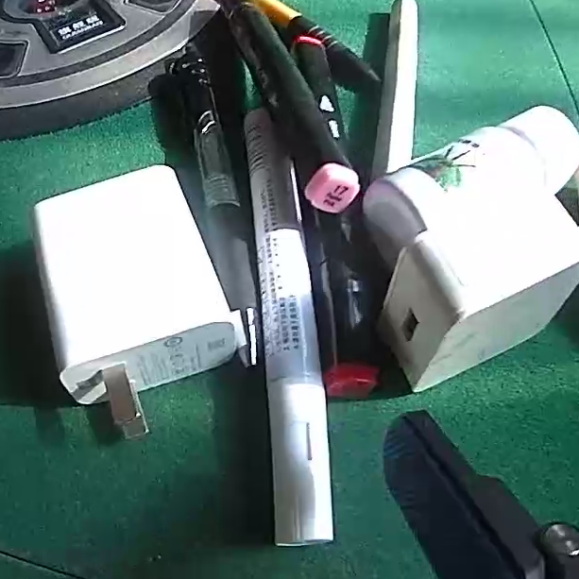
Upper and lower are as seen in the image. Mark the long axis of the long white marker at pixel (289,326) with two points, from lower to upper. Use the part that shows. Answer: (305,545) and (259,107)
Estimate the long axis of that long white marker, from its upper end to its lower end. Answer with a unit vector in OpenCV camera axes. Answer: (0.11, 0.89, -0.45)
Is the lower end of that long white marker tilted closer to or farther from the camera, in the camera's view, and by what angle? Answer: Closer by 27°.
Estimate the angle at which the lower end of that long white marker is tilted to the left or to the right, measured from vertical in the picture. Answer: Right by 6°.
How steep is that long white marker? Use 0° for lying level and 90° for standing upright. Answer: 3°.
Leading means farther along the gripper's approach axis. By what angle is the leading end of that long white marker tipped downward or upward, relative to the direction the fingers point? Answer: Up by 43°.
